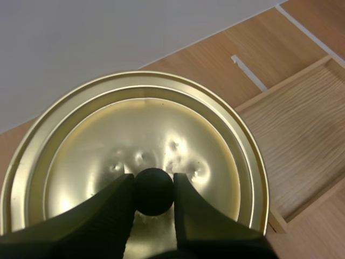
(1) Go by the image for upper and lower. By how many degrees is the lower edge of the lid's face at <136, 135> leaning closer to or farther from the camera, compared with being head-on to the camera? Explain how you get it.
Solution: Normal (right, down, forward): (0.12, -0.22, -0.97)
Result: Closer by 11 degrees.
